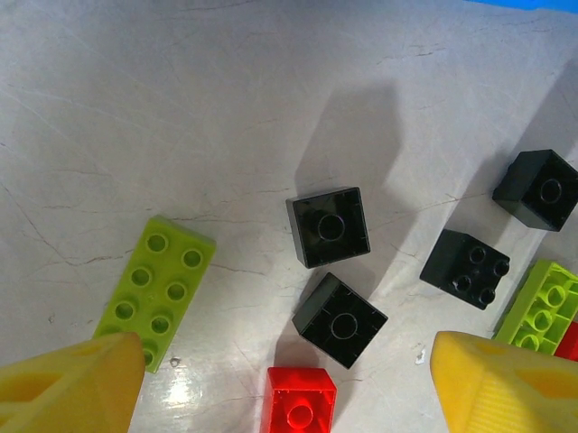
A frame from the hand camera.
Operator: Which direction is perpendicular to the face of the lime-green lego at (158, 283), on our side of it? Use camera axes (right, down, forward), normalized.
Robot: [0.19, 0.05, -0.98]
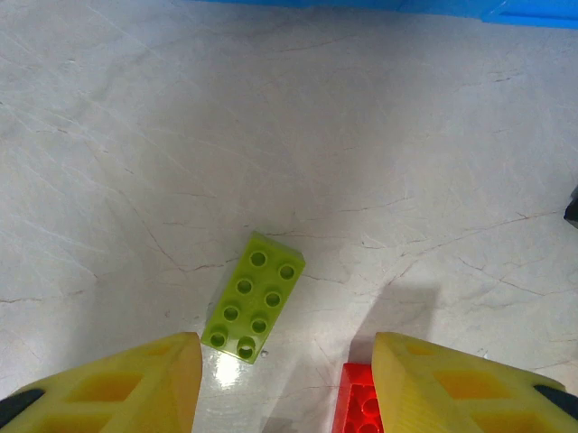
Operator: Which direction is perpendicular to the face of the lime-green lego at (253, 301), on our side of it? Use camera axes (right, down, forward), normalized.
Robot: [0.07, 0.15, -0.99]
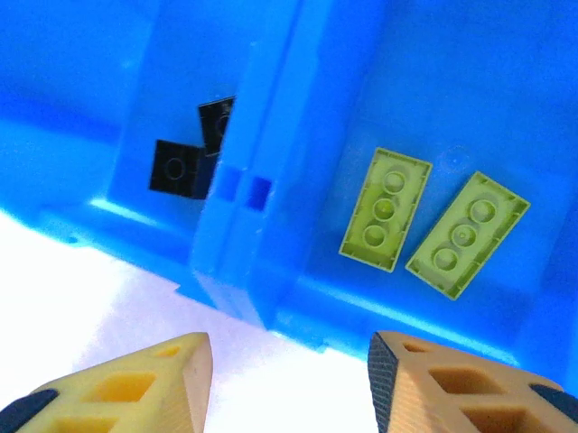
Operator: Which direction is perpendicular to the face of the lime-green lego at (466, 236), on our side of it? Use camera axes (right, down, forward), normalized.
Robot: [-0.27, -0.02, -0.96]
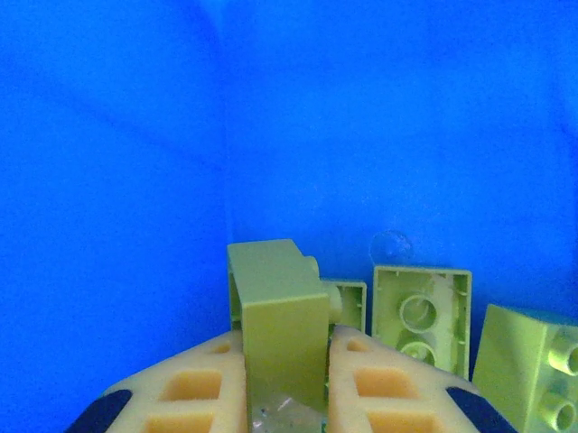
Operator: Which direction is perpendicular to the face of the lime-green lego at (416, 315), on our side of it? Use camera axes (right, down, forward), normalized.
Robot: [-0.11, -0.09, -0.99]
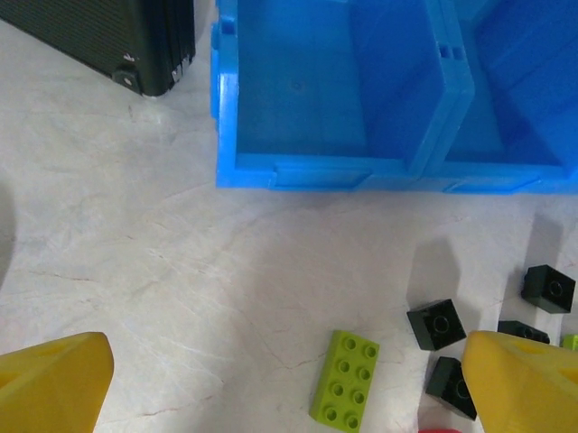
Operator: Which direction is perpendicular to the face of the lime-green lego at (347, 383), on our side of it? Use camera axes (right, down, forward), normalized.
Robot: [0.19, -0.31, -0.93]
